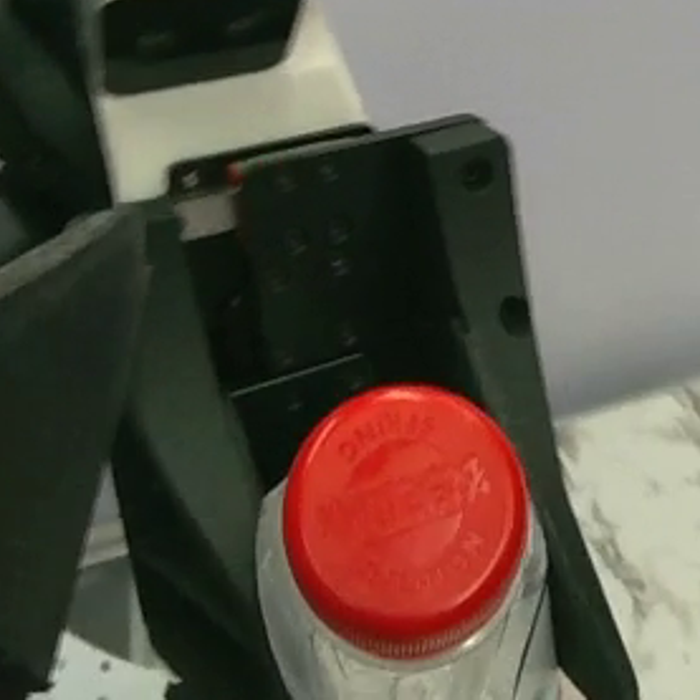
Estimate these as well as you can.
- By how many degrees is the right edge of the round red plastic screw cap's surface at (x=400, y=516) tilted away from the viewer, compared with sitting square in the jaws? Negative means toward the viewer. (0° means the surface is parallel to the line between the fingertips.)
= 11
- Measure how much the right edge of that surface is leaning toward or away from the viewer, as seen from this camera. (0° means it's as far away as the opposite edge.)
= 6° away
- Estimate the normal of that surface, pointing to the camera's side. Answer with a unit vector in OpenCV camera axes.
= x=0.07, y=-0.24, z=-0.97
